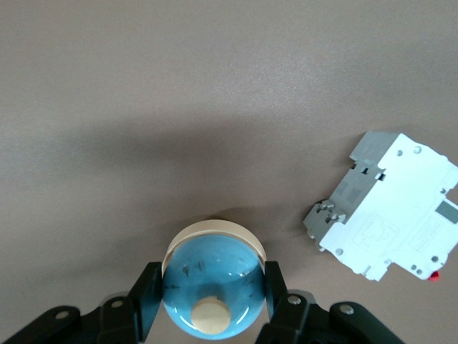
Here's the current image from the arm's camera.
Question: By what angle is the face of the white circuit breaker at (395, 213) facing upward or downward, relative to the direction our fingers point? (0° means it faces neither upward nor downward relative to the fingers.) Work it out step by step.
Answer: Normal (right, down, forward): (0.00, 0.19, -0.98)
Fingers: (0.00, -0.11, 0.99)
Result: Down by 4°

